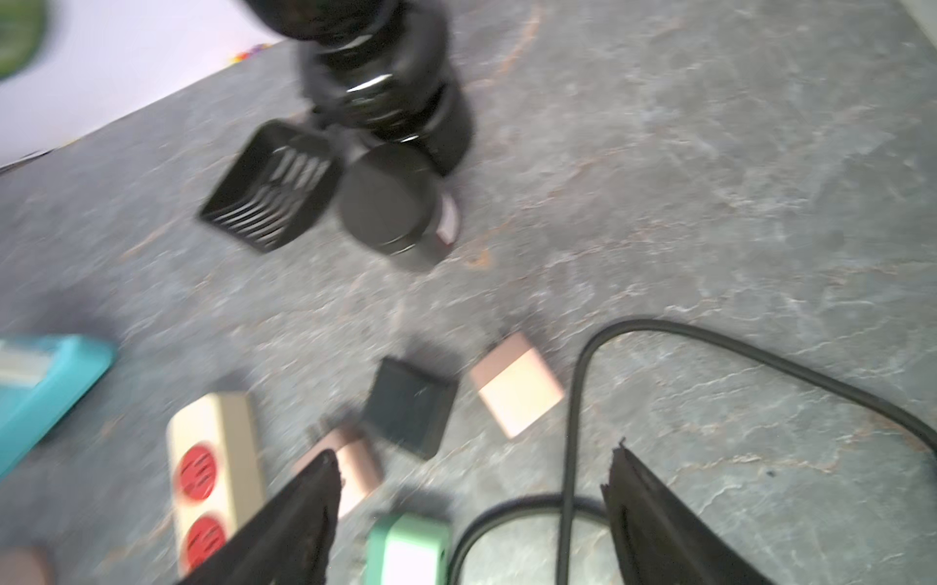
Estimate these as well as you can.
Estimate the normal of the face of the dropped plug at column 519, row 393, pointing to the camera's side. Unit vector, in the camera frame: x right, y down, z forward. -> (-0.22, -0.11, -0.97)
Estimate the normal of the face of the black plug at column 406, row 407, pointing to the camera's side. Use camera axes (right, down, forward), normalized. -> (-0.25, -0.23, -0.94)
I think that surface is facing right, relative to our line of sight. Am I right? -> nope
